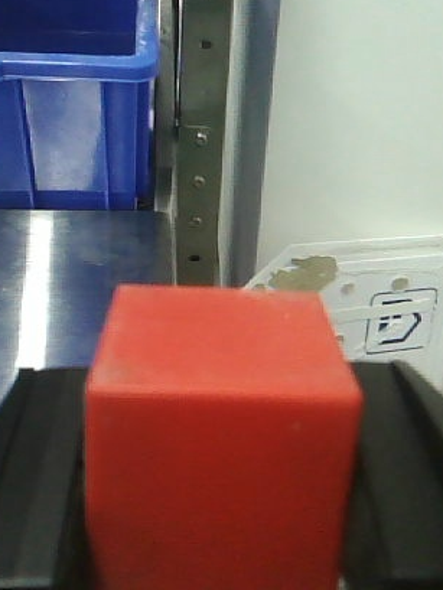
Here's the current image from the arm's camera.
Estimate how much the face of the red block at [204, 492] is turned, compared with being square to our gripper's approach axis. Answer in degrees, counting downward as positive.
-3

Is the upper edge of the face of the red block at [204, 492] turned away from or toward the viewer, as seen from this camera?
Toward.

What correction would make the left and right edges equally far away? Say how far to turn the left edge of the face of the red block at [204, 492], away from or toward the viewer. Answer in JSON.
{"turn": "away", "degrees": 4}

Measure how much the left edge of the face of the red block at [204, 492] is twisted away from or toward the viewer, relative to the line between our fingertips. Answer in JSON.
{"direction": "toward", "degrees": 3}

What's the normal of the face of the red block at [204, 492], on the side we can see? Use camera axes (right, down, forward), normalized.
[0.08, 0.41, -0.91]

